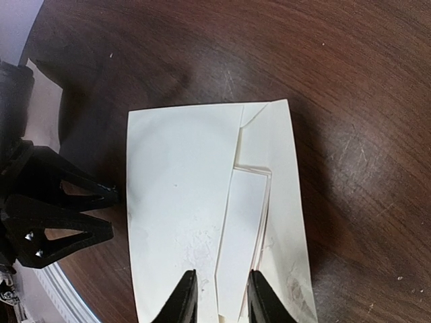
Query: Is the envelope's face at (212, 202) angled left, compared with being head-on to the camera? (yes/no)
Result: Yes.
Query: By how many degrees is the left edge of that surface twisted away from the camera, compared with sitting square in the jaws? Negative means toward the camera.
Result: 24
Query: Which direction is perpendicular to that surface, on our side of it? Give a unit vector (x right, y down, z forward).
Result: x=-0.44, y=0.02, z=-0.90
